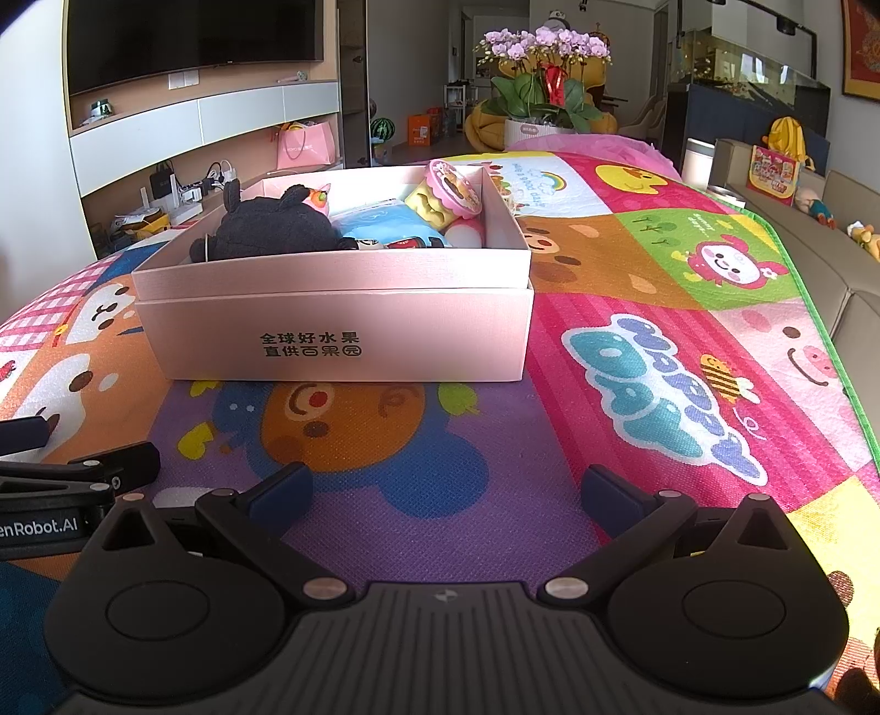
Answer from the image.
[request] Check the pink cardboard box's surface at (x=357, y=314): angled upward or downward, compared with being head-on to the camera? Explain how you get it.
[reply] Normal (right, down, forward): x=0.00, y=0.58, z=-0.81
Result: Downward.
